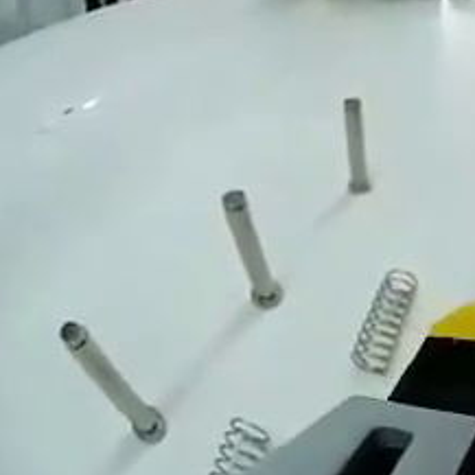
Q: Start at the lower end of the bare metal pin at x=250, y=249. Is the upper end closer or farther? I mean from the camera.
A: Closer
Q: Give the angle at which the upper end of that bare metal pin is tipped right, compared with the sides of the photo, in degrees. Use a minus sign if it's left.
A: -20
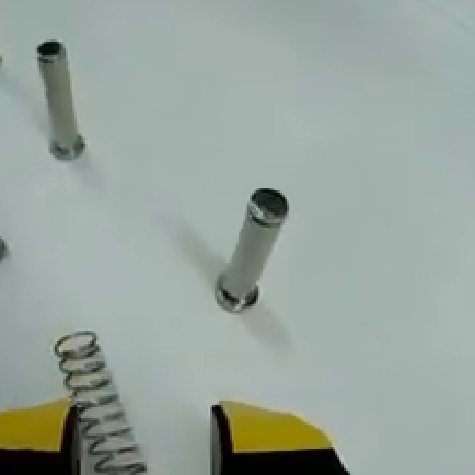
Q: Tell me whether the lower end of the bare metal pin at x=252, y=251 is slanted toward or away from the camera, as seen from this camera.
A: Away
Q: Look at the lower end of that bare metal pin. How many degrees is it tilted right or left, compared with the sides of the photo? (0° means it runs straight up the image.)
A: Left by 22 degrees
